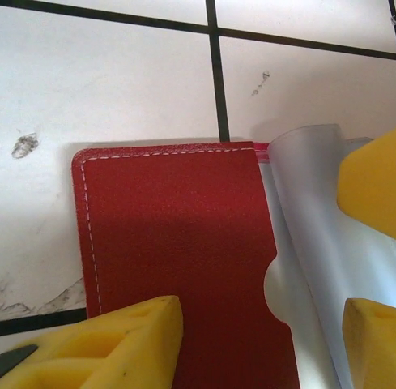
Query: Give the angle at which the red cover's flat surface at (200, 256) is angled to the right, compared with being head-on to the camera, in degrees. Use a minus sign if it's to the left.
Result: 9
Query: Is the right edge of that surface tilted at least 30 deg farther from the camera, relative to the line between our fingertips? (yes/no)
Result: no
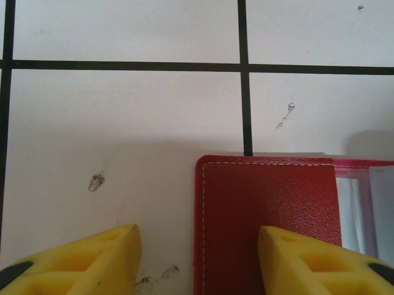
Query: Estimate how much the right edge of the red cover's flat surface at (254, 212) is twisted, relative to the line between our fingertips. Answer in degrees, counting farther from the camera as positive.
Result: 2
